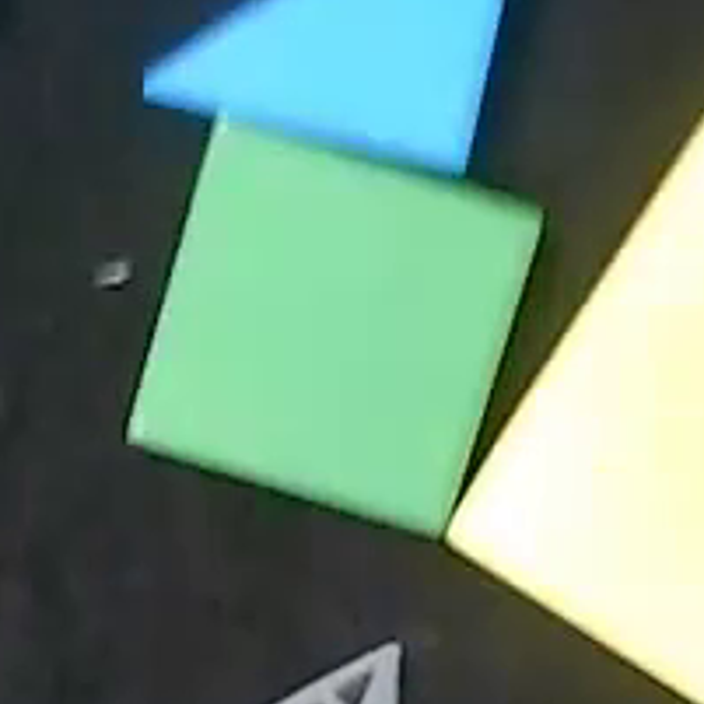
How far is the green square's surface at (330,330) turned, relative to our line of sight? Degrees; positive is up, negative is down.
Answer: -6
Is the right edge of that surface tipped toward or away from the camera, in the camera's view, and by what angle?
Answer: Toward the camera by 5°.
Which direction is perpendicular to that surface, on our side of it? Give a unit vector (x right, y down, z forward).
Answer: x=-0.08, y=0.12, z=-0.99
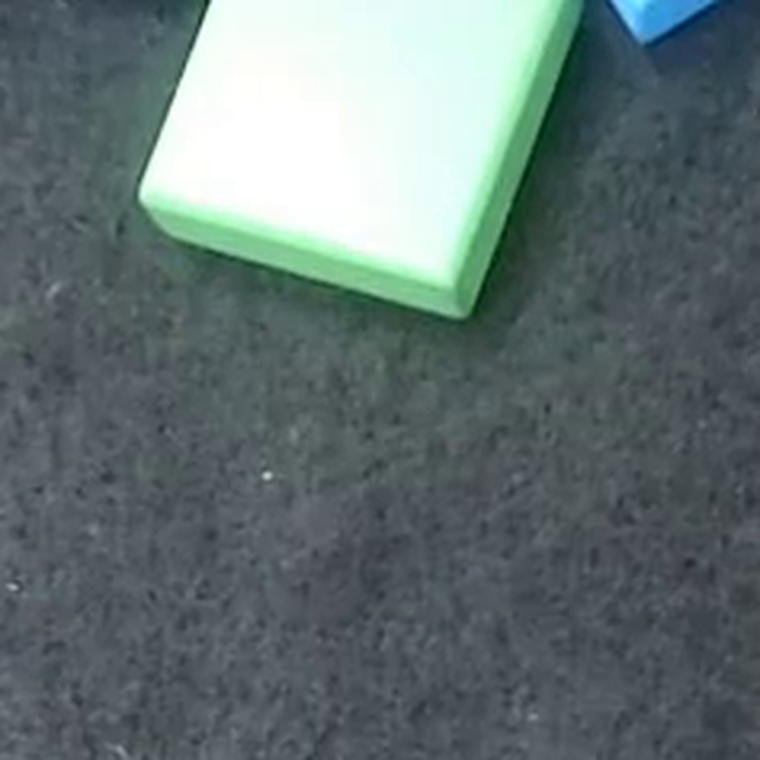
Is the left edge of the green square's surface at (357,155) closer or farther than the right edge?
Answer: Farther.
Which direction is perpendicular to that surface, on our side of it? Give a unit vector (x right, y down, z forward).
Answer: x=-0.25, y=-0.33, z=-0.91
